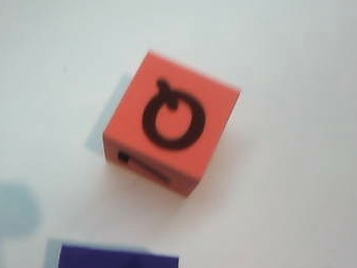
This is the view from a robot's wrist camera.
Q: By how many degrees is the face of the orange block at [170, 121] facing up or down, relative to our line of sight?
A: up by 20°
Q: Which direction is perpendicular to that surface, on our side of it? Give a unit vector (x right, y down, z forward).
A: [0.11, -0.31, -0.95]
